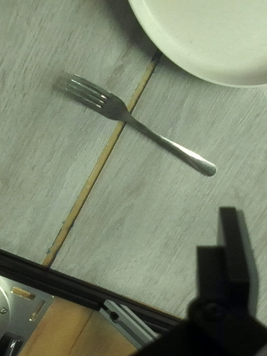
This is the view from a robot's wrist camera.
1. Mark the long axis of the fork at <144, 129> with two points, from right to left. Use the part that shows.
<214, 174> and <68, 81>
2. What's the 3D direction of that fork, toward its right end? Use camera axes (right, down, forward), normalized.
x=0.84, y=0.49, z=0.23
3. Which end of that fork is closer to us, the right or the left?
the left end
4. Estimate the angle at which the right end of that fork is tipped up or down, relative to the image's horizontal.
down by 32°
